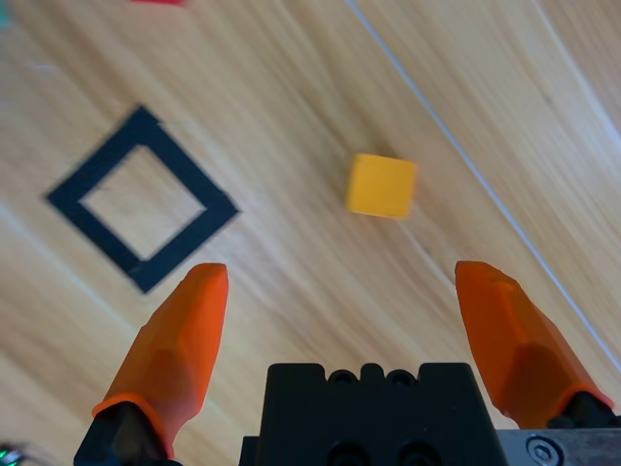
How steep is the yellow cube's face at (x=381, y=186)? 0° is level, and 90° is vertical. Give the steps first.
Normal (right, down, forward): [0.01, 0.16, -0.99]
Up: [0.01, 0.18, -0.98]
Result: 1 degree

